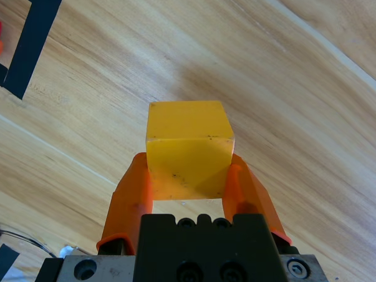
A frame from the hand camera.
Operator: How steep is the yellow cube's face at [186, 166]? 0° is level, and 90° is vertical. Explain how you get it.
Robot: Normal (right, down, forward): x=0.04, y=0.56, z=-0.83
Up: x=-0.04, y=0.39, z=-0.92
Result: 12°.
